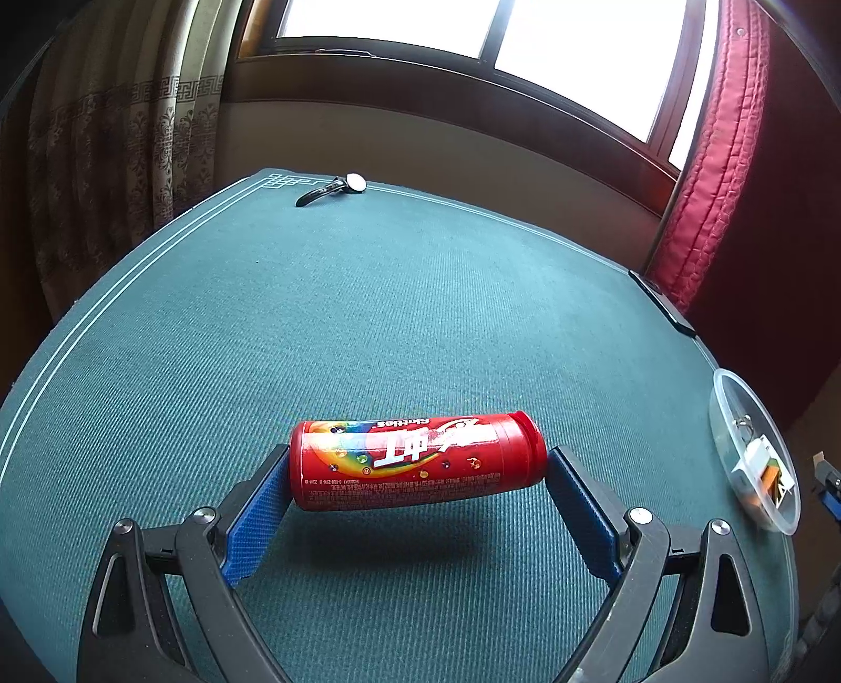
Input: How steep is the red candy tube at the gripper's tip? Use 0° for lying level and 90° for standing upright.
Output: 6 degrees.
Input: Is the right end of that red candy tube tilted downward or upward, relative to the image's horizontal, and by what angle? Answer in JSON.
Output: {"direction": "up", "degrees": 5}
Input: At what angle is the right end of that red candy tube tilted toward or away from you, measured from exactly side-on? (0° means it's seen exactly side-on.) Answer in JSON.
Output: {"direction": "away", "degrees": 13}
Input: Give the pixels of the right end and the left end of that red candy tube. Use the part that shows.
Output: <545, 445> and <289, 469>
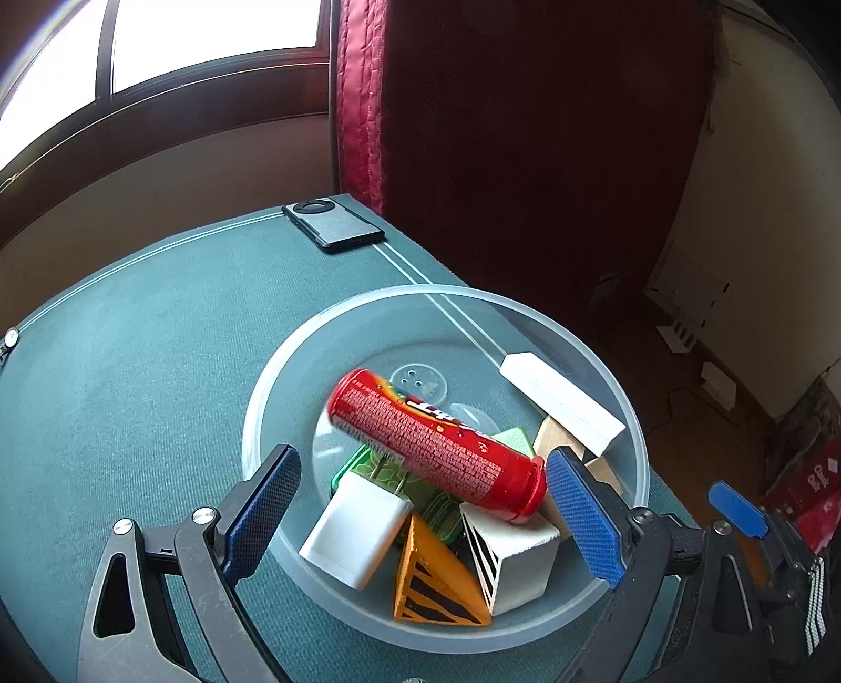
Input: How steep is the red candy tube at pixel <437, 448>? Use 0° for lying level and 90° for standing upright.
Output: 5 degrees.
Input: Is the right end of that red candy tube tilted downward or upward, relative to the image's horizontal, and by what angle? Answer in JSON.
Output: {"direction": "down", "degrees": 29}
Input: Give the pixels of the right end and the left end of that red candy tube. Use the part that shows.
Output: <542, 503> and <335, 387>
